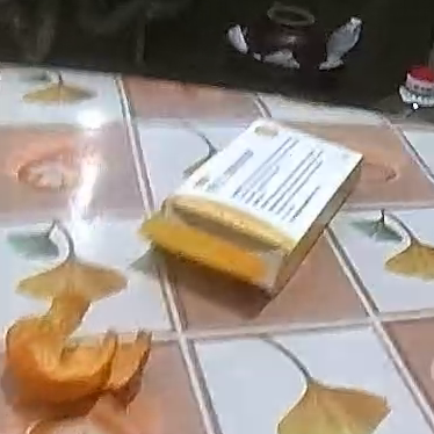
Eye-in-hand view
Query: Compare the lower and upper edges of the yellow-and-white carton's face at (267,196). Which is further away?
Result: Upper.
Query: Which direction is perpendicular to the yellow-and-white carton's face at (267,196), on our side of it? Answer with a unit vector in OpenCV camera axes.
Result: [0.13, -0.81, -0.57]
